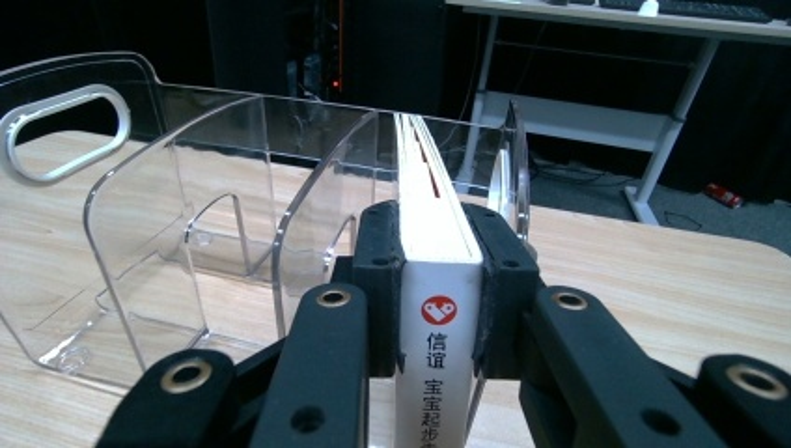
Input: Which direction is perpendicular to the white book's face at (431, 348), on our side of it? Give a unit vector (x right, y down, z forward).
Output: [0.00, 0.35, -0.94]
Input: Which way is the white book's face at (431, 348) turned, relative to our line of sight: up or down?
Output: down
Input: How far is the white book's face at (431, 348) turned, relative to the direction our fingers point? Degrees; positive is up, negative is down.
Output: -3
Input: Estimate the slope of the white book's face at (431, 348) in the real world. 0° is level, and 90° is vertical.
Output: 77°
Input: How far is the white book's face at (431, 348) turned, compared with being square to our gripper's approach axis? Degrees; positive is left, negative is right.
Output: 0
